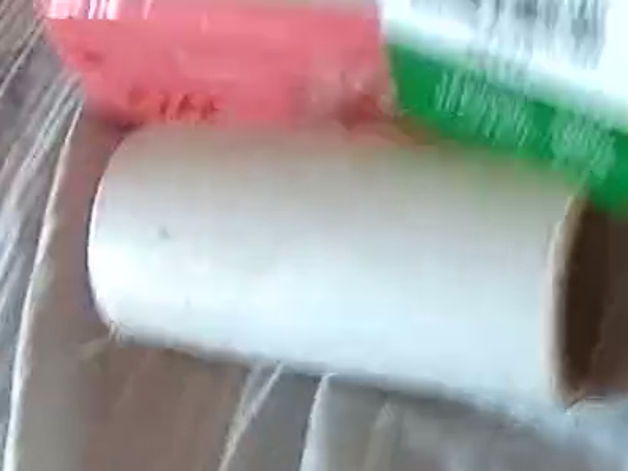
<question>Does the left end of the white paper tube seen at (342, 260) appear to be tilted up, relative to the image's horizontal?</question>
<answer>Yes.</answer>
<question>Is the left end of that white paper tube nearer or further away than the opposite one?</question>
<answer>Further away.</answer>
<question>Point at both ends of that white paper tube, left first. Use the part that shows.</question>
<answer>(91, 219) and (598, 303)</answer>
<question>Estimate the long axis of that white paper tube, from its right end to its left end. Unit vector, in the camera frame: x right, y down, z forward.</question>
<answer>[-0.86, -0.14, 0.49]</answer>
